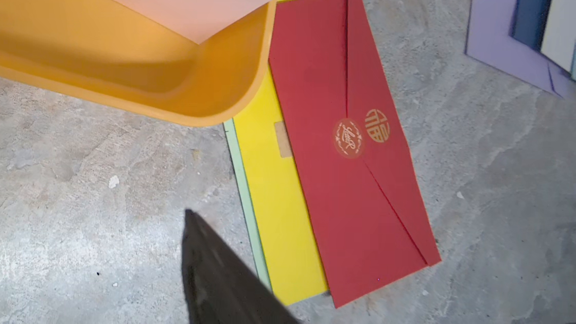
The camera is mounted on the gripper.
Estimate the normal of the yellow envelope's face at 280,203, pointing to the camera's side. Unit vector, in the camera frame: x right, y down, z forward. x=0.64, y=0.15, z=-0.76
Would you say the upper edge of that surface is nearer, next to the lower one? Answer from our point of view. Yep.
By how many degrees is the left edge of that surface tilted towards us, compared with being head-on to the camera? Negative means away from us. 39
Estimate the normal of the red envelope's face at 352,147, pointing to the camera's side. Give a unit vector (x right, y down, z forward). x=0.64, y=0.13, z=-0.76
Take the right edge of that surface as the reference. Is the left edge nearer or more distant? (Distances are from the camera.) Nearer.
